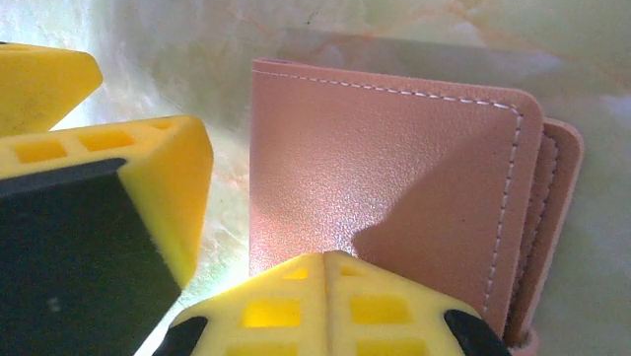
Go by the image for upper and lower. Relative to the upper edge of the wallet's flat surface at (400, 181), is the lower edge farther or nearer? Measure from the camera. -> farther
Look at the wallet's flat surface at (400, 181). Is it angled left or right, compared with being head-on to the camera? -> left
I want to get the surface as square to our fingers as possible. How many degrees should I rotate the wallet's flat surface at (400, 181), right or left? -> turn it right by 40°
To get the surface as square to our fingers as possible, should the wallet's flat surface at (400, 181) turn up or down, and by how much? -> turn it down by 14°
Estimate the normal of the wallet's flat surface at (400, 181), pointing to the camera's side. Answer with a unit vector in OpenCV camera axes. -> x=-0.64, y=0.27, z=-0.72
